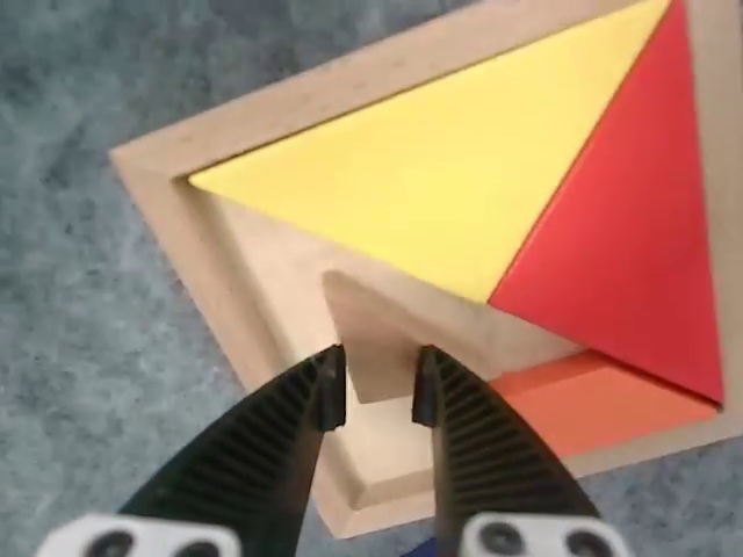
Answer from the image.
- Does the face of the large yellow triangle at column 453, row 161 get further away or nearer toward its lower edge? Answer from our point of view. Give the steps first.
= Normal (right, down, forward): [0.04, 0.41, -0.91]
Result: further away
